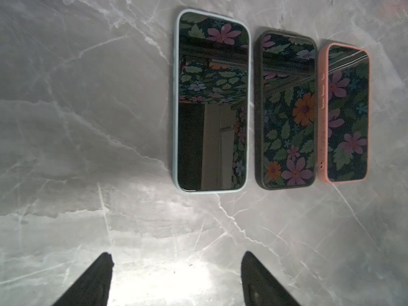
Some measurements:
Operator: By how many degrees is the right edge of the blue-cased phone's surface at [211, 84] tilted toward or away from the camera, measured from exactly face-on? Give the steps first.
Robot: Normal (right, down, forward): x=0.34, y=0.05, z=-0.94
Result: away by 23°
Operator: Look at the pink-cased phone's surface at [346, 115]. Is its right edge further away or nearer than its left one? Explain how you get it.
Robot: Normal (right, down, forward): x=0.40, y=0.00, z=-0.92
Result: further away
